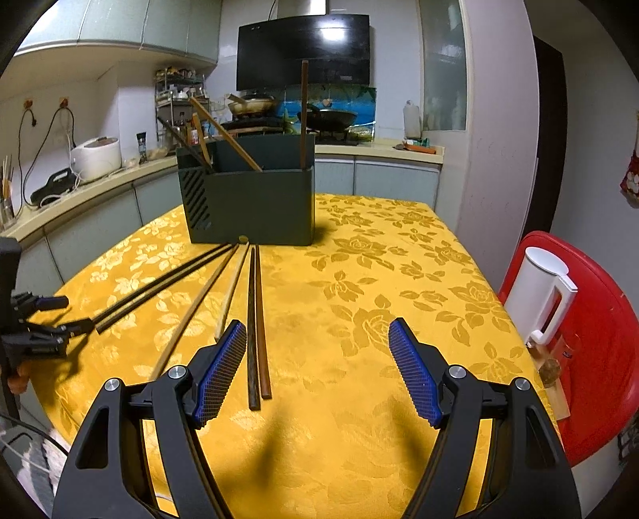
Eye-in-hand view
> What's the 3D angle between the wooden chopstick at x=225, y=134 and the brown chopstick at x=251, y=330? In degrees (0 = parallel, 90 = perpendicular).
86 deg
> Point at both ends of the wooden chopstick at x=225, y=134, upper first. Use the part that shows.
x=190, y=98 and x=261, y=172
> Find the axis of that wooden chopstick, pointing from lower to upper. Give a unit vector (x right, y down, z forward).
(-0.58, -0.60, -0.55)
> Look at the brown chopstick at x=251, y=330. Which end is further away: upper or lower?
upper
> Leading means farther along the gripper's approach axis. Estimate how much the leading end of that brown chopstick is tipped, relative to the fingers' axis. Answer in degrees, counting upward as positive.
14
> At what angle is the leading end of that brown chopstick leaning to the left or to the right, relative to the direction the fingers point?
left by 12 deg
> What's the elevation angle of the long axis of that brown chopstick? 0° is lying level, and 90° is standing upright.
1 deg
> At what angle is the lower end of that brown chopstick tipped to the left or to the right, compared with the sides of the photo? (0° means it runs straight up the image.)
right by 1 deg
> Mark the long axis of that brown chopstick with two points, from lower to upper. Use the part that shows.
x=254, y=410 and x=253, y=249
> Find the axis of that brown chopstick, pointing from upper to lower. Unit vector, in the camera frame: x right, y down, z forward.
(0.22, 0.47, -0.86)
